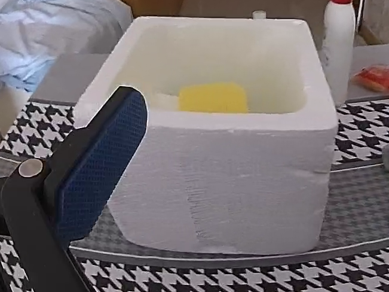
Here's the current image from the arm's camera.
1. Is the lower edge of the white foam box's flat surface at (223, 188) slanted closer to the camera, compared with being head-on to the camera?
no
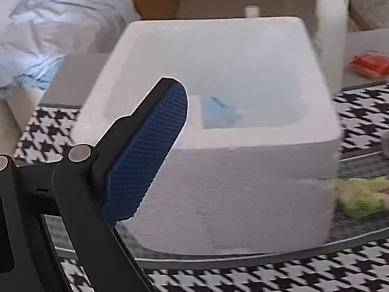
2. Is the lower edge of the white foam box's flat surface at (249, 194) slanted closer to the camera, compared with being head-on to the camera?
no
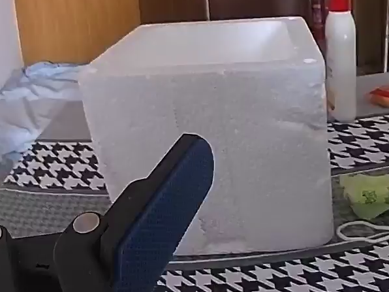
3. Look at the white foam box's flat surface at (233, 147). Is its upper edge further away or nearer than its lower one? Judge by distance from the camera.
nearer
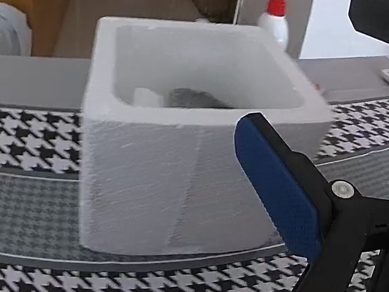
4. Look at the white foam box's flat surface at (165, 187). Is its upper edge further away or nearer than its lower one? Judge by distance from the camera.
nearer
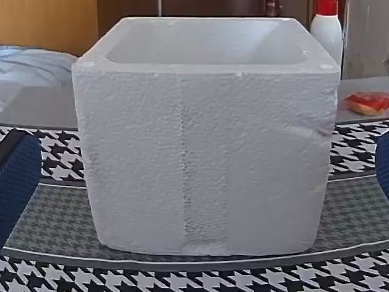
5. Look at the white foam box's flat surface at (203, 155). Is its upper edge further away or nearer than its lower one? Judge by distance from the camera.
nearer
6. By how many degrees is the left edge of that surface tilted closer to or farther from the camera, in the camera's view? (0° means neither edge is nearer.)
farther from the camera by 2 degrees
